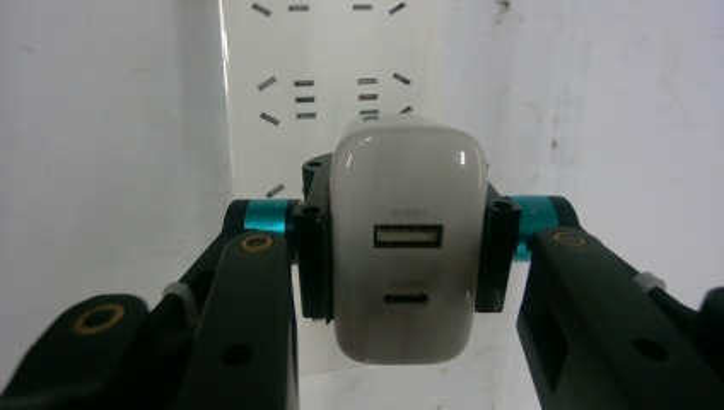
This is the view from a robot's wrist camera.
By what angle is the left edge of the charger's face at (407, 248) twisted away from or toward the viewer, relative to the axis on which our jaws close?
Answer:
2 degrees away.
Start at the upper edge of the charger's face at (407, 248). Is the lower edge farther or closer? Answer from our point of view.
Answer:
Farther.
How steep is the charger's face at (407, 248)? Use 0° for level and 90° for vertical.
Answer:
16 degrees.
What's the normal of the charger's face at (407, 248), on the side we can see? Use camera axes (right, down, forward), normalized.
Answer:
(-0.02, 0.28, -0.96)
